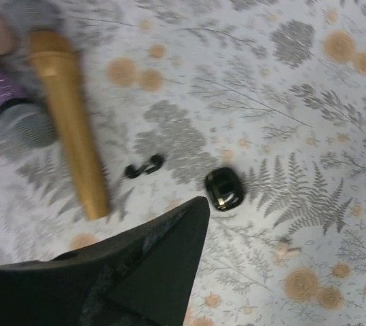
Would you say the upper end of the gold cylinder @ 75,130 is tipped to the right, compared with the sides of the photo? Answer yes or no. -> No.
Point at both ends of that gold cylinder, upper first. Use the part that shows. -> 46,31 and 100,217
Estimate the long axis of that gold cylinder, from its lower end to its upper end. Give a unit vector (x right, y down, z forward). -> x=-0.24, y=-0.97, z=0.02
